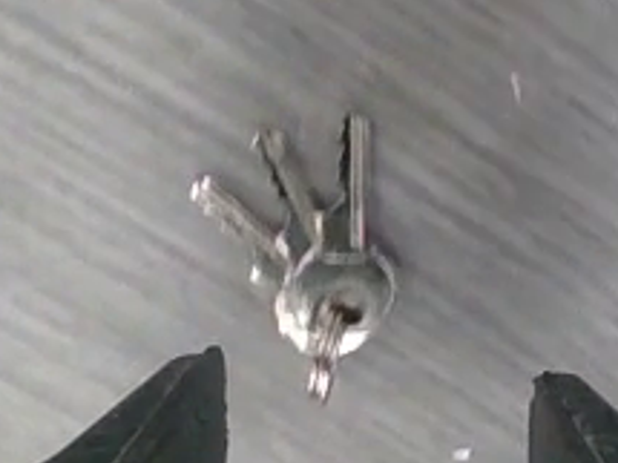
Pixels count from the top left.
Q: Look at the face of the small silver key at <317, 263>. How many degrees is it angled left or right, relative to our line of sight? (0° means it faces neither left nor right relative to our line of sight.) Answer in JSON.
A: {"direction": "left", "degrees": 7}
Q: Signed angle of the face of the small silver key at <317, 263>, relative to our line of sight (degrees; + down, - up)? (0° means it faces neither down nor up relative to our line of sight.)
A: 28
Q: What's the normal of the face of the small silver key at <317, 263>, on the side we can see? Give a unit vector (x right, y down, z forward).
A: (-0.11, 0.44, -0.89)
